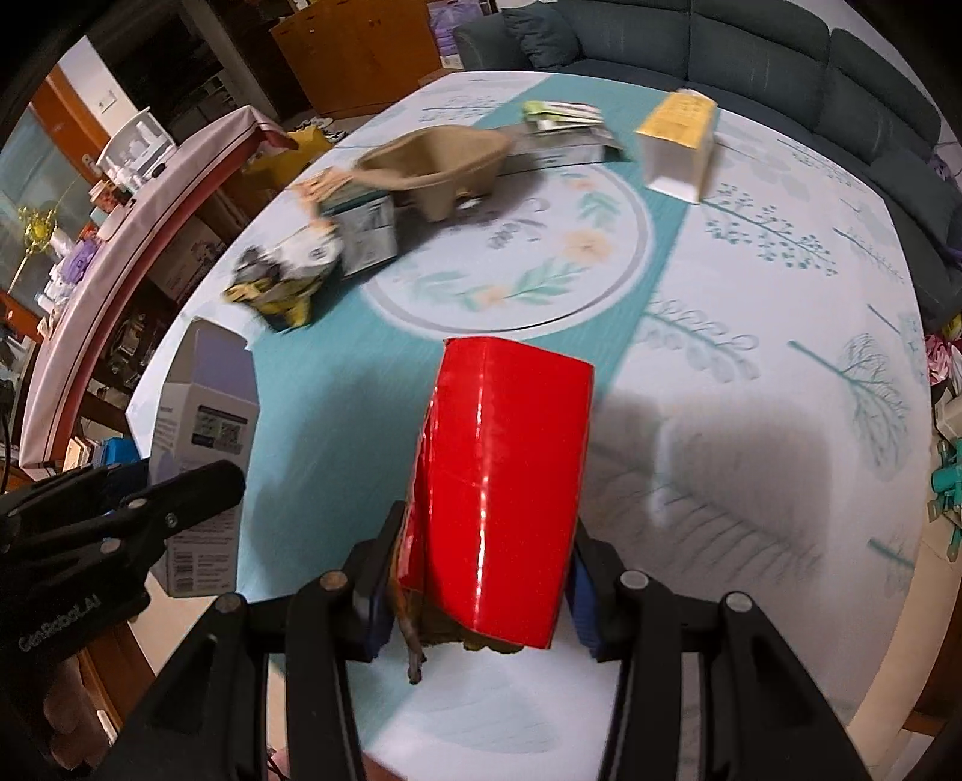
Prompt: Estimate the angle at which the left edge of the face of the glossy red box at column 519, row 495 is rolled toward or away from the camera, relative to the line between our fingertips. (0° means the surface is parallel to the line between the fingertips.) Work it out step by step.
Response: Normal (right, down, forward): (-0.01, -0.28, -0.96)
Line between the fingertips: (1.00, 0.00, 0.00)
Result: away by 1°

